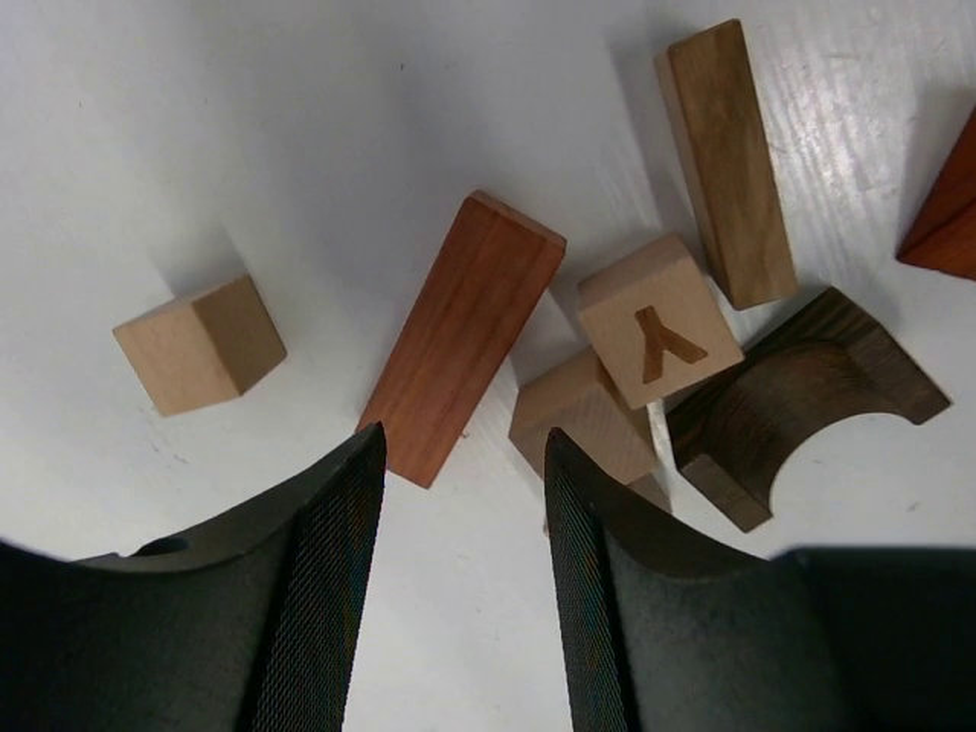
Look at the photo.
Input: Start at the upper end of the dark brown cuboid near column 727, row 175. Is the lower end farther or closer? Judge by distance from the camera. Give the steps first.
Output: Ends: lower column 759, row 306; upper column 692, row 35
Axis, upper to lower (right, down, forward): x=0.38, y=0.86, z=0.35
Result: Farther.
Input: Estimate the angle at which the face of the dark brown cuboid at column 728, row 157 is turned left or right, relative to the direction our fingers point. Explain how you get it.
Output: Normal (right, down, forward): x=-0.17, y=0.45, z=-0.88
Fingers: x=0.01, y=-0.77, z=0.64
Result: Left by 10°.
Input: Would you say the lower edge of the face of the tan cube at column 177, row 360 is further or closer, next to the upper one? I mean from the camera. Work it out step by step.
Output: Normal (right, down, forward): x=-0.15, y=0.41, z=-0.90
Result: Further.
